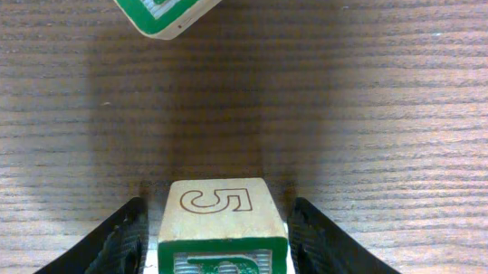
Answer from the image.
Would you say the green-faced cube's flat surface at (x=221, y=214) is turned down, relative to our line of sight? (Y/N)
N

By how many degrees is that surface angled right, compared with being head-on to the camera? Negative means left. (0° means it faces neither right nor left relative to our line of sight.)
1

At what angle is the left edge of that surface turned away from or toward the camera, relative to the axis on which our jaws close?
1 deg away.

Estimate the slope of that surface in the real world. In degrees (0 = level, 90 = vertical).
89 deg.

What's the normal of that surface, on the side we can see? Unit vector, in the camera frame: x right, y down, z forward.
(0.03, -0.95, -0.32)

